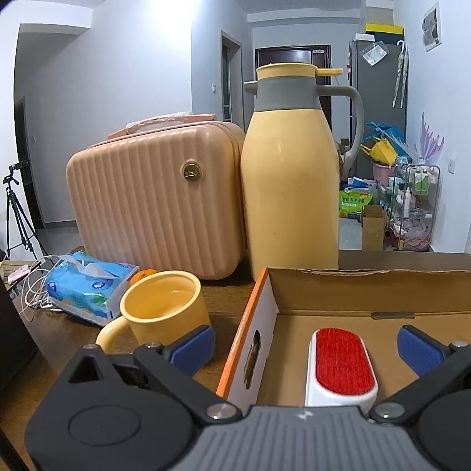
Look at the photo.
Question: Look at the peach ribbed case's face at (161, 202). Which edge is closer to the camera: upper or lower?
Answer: The upper edge

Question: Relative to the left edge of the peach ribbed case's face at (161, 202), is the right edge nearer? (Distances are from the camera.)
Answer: Yes

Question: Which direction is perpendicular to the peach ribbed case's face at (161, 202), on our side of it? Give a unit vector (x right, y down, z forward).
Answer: x=-0.24, y=0.41, z=-0.88

